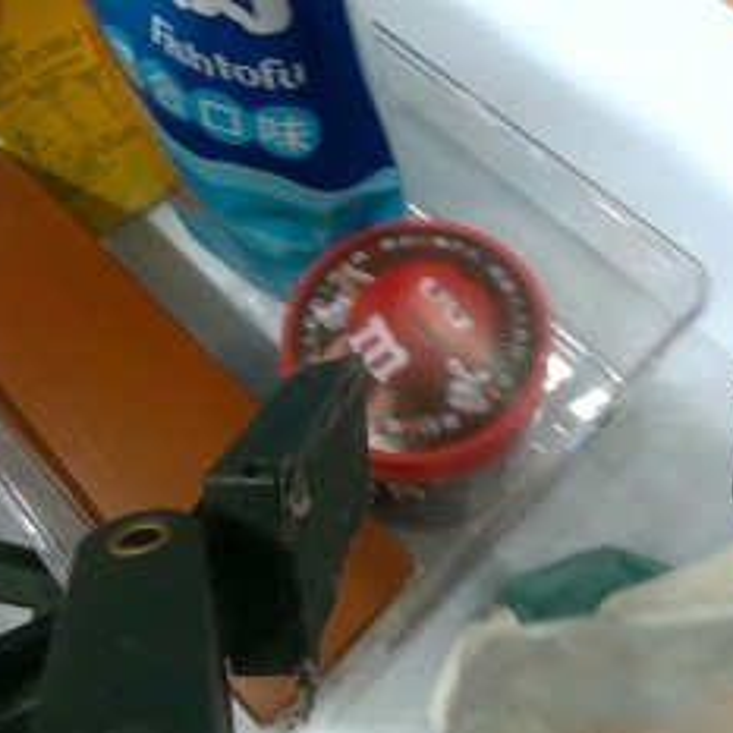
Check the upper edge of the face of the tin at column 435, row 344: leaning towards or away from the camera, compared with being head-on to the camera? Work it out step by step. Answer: Normal (right, down, forward): x=-0.17, y=-0.38, z=-0.91
Result: Away
